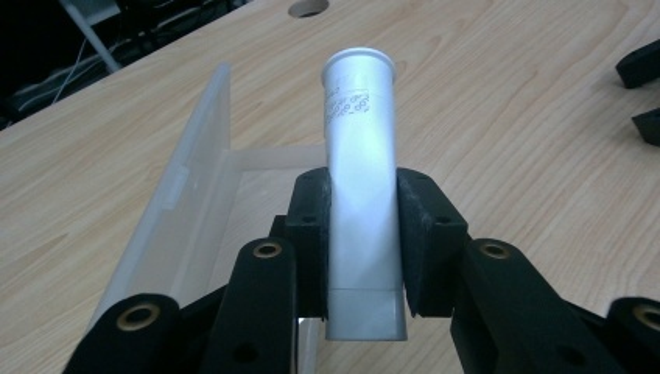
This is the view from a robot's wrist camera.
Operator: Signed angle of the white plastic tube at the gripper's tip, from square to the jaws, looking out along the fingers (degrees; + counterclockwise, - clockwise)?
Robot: 0
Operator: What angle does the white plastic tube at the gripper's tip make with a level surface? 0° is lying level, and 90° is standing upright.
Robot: 21°
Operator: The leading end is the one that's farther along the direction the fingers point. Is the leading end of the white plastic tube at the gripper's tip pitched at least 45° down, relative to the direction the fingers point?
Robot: no
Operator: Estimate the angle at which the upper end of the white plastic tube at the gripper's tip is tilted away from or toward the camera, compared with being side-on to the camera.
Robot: away by 19°
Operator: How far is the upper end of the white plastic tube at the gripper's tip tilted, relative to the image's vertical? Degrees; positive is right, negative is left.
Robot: -1
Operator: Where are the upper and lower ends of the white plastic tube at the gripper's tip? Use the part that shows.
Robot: (360, 47) and (367, 339)
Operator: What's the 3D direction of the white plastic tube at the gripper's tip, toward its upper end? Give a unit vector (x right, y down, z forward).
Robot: [0.01, -0.95, 0.30]
